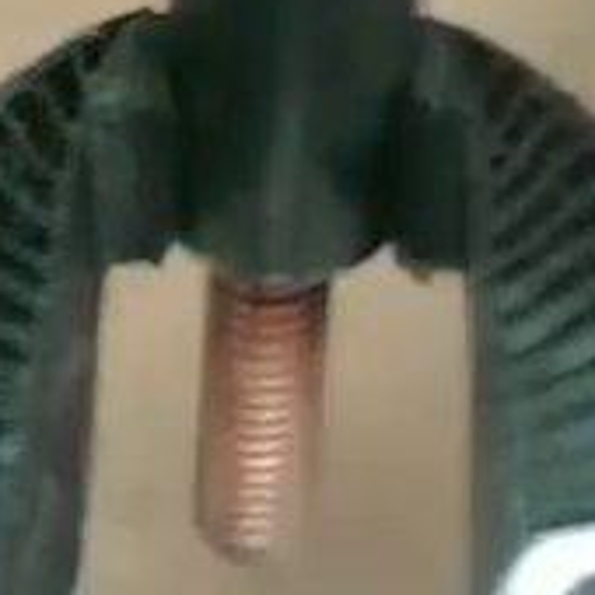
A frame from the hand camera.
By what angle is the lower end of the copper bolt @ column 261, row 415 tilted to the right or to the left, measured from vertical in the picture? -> 4 degrees to the left
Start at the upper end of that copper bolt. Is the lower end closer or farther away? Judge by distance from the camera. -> farther away
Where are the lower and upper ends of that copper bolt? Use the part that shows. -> column 249, row 561 and column 271, row 277
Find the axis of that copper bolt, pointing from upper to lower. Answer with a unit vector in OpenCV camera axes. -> x=-0.06, y=0.79, z=0.61
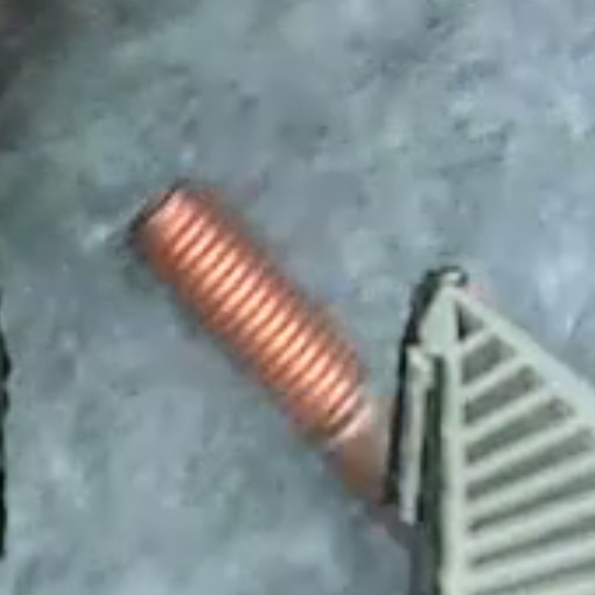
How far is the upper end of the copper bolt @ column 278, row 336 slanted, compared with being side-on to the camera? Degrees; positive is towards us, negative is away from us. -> 8
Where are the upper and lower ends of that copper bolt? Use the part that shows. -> column 156, row 202 and column 406, row 477
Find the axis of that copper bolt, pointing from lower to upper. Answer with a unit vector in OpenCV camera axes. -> x=-0.67, y=-0.73, z=-0.13
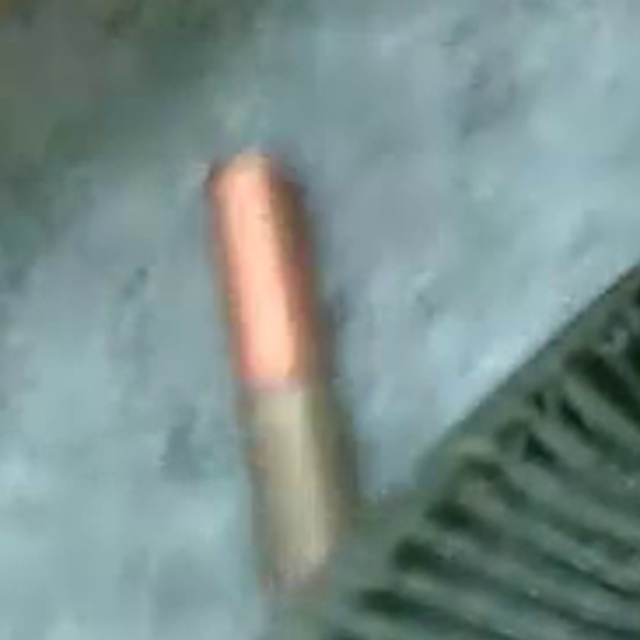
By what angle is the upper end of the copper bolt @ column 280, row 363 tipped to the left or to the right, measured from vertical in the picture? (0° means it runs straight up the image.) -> 10 degrees to the left
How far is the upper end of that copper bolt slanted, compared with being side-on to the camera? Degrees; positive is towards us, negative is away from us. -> -17
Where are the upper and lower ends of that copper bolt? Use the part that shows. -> column 242, row 153 and column 320, row 580
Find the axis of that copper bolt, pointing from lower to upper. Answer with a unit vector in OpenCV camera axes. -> x=-0.21, y=-0.93, z=0.31
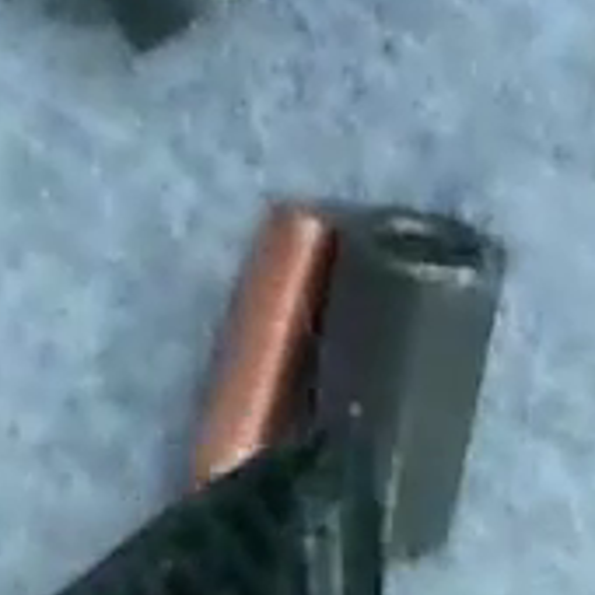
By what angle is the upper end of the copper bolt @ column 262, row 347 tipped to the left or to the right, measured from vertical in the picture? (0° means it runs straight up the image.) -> 17 degrees to the right
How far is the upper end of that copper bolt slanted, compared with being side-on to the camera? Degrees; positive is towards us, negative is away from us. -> 19
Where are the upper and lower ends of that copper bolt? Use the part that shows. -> column 305, row 206 and column 219, row 491
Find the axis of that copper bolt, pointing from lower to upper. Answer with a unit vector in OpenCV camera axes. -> x=0.27, y=-0.92, z=-0.30
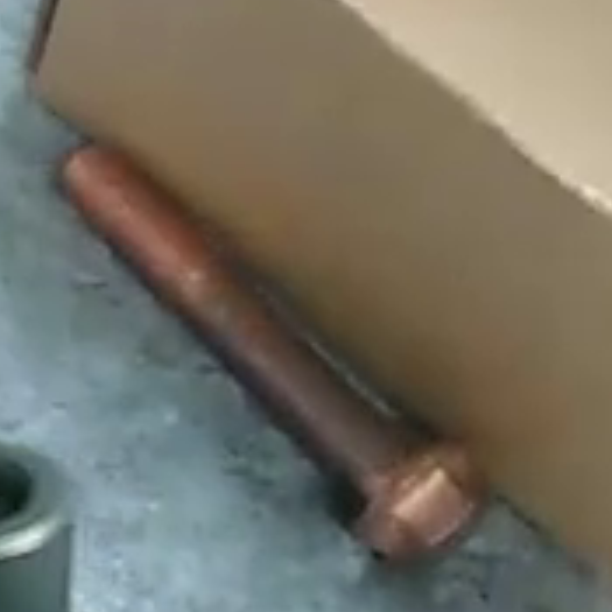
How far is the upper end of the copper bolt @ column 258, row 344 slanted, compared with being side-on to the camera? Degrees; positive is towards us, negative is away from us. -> -20
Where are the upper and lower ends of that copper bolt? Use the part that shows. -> column 72, row 154 and column 452, row 541
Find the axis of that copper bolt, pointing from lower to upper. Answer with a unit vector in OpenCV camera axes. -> x=-0.67, y=-0.67, z=0.32
